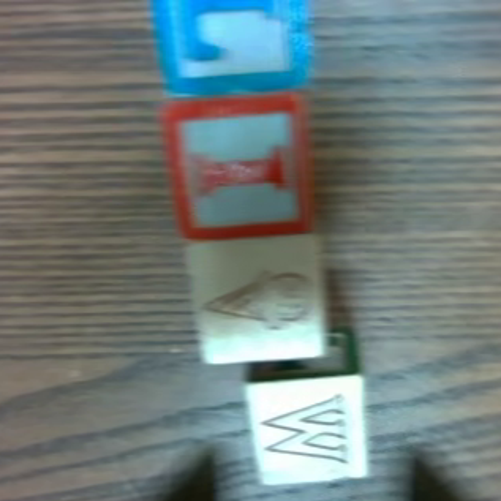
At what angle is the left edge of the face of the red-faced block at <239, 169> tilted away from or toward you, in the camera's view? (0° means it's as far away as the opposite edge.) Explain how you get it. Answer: Normal (right, down, forward): (-0.10, 0.25, -0.96)
Result: Away by 7 degrees.
